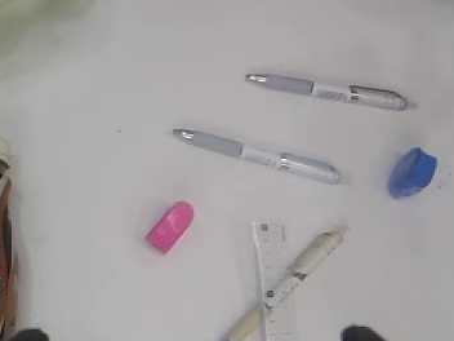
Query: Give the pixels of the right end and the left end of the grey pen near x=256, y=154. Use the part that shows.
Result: x=342, y=176 and x=173, y=132
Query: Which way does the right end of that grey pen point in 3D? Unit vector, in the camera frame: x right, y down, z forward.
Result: (0.95, 0.25, 0.19)
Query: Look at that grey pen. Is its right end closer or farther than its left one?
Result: farther
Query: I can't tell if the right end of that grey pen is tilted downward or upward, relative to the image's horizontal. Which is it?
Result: downward
